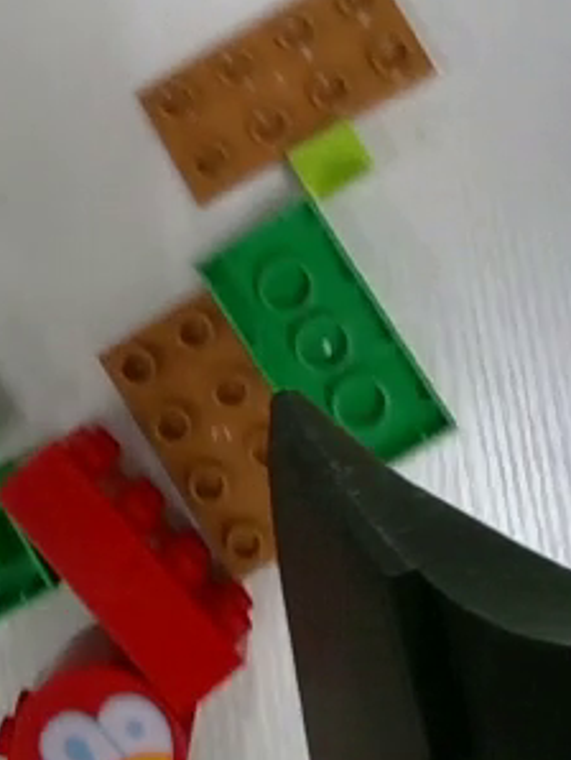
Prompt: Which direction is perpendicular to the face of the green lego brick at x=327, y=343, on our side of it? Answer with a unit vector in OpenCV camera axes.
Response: (0.03, 0.05, -1.00)

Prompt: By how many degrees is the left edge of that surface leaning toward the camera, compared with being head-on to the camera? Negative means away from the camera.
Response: 4

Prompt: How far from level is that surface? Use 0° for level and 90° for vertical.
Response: 2 degrees.

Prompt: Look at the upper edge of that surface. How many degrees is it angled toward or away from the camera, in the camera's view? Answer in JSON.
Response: {"direction": "toward", "degrees": 1}

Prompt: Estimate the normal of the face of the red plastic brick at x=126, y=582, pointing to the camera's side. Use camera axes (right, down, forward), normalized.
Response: (0.01, 0.06, -1.00)

